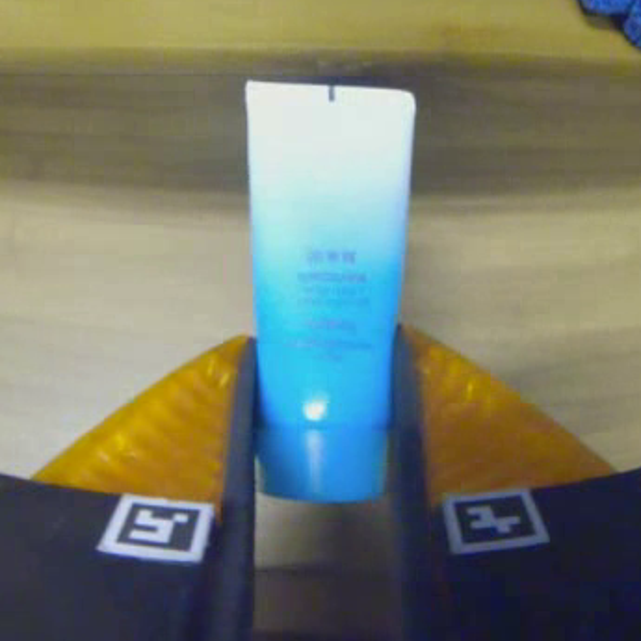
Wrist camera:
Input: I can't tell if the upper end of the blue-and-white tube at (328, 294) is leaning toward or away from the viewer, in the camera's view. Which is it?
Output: toward the viewer
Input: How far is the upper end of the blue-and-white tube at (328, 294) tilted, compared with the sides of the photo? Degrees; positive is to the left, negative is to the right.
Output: 1
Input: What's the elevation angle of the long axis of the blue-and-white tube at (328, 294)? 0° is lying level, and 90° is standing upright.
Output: 33°
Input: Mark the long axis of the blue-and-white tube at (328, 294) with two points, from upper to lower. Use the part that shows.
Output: (326, 80) and (331, 504)
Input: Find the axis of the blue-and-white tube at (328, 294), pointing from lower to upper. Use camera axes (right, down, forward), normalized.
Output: x=-0.01, y=-0.96, z=-0.26
